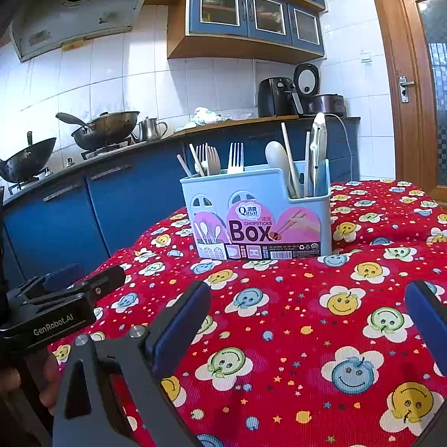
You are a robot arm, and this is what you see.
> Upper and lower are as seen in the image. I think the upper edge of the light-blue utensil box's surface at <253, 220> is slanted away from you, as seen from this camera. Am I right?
no
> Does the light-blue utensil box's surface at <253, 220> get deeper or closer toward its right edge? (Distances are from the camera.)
closer
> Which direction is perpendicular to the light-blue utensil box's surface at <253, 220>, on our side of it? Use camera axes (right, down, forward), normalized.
x=-0.40, y=0.36, z=-0.84
